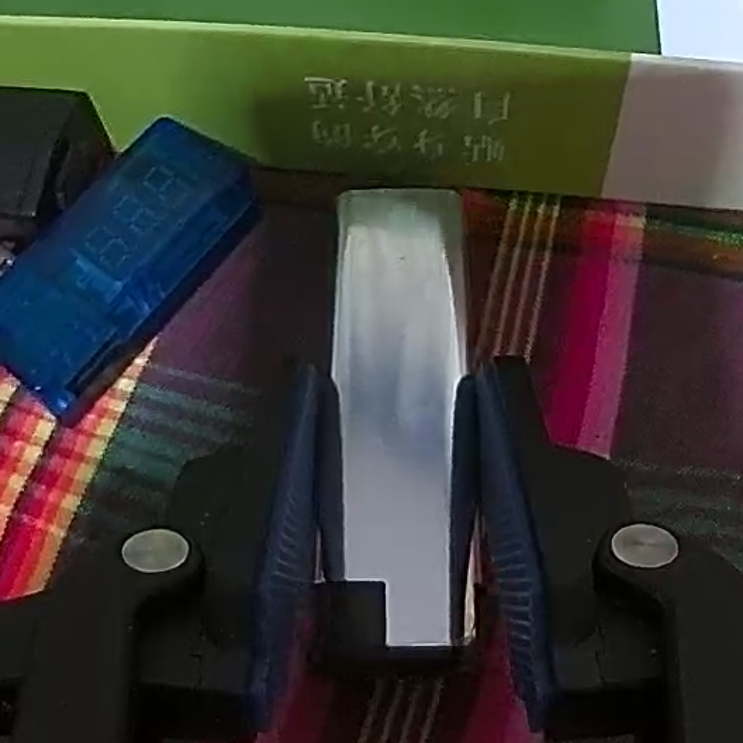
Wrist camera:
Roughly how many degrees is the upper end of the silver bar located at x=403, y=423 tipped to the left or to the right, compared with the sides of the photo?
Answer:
1 degree left.
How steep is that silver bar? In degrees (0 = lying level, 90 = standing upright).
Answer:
4 degrees.
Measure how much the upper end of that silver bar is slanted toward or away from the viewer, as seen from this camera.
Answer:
19 degrees away.
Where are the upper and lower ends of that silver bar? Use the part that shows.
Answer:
x=399, y=190 and x=406, y=653
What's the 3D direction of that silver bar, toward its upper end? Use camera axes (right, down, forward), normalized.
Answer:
[0.00, -0.93, 0.37]
